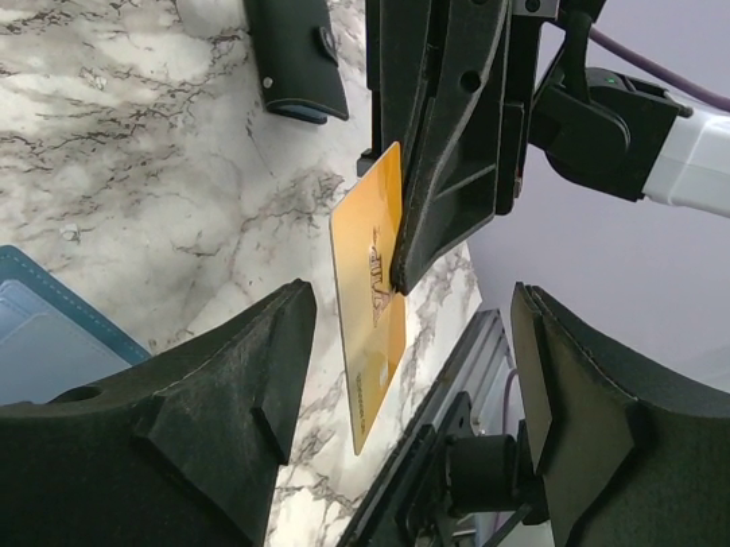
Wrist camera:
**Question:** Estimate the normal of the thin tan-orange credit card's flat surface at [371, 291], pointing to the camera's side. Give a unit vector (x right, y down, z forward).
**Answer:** (0.94, 0.11, -0.33)

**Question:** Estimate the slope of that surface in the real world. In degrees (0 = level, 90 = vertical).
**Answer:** 18°

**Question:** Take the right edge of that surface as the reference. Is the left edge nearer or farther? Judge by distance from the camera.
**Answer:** Nearer

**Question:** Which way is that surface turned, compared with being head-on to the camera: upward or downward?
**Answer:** Downward

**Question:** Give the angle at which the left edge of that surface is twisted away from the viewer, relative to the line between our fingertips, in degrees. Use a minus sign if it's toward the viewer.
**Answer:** -77

